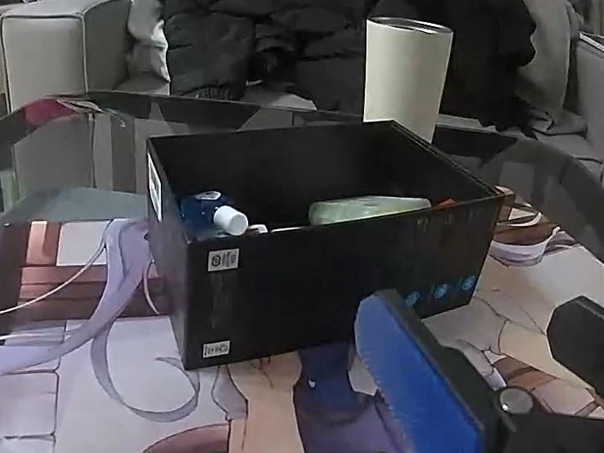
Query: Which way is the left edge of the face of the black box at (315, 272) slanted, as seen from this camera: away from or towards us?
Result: Towards
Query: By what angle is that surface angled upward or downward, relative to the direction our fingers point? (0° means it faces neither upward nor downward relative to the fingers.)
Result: Down by 6 deg
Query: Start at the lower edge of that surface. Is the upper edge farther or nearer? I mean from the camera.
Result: Nearer
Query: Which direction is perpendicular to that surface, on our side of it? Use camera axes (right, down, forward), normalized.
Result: (0.40, 0.50, -0.77)
